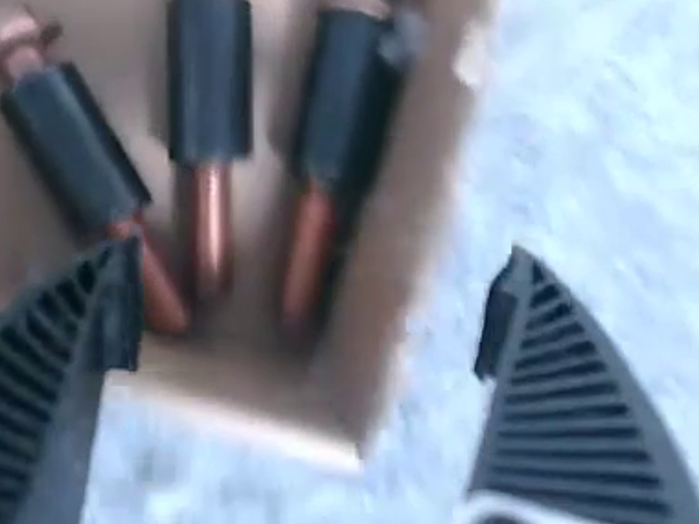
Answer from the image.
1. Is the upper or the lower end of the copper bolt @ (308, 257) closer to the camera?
Upper
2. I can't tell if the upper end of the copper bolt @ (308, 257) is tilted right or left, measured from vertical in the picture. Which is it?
Right
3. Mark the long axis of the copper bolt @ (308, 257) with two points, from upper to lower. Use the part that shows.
(321, 184) and (294, 332)
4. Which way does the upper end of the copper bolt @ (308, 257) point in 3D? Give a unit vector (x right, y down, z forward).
x=0.19, y=-0.96, z=-0.22
